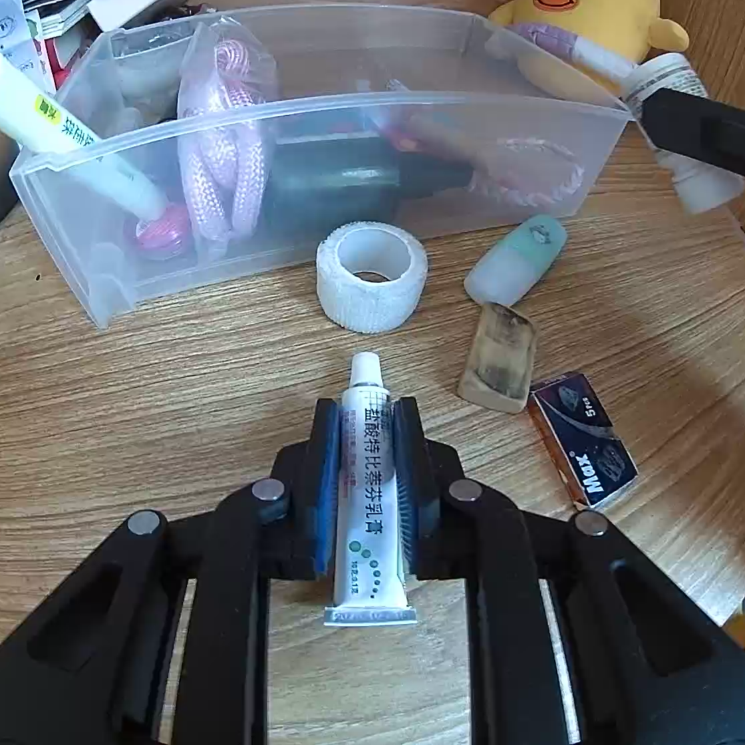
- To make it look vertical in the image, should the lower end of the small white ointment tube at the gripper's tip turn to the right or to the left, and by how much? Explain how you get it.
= Ends: lower (371, 626); upper (366, 352)
Result: Turn it to the left by 1°
